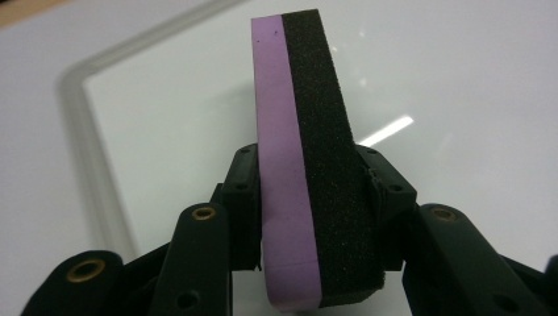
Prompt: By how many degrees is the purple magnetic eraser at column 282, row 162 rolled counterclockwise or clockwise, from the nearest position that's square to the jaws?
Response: 7° counterclockwise.

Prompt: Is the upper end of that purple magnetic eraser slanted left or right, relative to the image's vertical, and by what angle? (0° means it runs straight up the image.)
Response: 6° left.

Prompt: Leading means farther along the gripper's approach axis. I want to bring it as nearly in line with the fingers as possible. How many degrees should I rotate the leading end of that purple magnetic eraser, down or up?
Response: Turn it 46° down.

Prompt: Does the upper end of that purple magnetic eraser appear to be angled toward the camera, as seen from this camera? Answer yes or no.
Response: No.

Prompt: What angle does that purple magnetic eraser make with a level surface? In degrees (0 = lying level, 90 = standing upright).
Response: 1°.

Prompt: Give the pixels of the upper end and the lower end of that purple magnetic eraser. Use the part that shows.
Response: column 266, row 17 and column 298, row 310

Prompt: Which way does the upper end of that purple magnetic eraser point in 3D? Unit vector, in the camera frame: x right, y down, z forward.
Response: [-0.09, -0.89, 0.45]

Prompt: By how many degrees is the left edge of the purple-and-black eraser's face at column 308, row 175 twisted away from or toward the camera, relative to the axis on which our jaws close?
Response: 4° away.

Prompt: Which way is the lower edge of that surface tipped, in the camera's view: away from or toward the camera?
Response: Toward.

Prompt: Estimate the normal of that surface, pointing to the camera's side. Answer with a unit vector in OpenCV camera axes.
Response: [-0.08, -0.44, -0.89]

